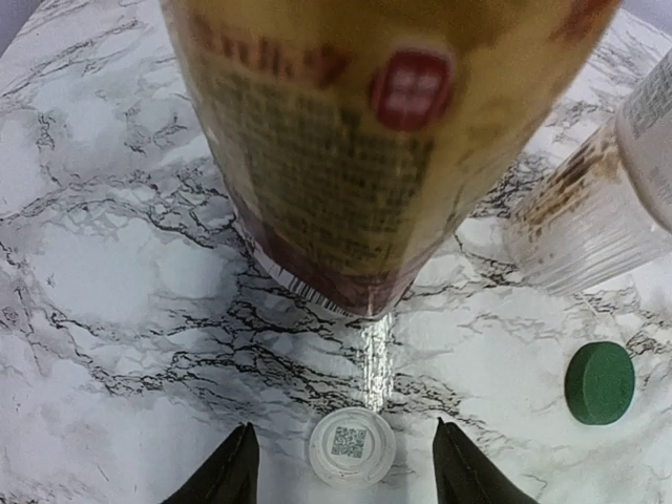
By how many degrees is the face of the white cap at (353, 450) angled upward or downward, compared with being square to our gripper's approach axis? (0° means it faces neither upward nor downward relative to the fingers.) 43 degrees upward
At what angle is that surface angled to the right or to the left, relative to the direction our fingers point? 6 degrees to the right
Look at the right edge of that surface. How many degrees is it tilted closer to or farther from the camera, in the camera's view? 6 degrees farther from the camera
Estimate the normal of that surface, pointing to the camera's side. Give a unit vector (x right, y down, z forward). x=0.05, y=-0.33, z=-0.94
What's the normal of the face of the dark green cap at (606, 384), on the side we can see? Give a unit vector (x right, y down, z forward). x=0.03, y=-0.32, z=-0.95
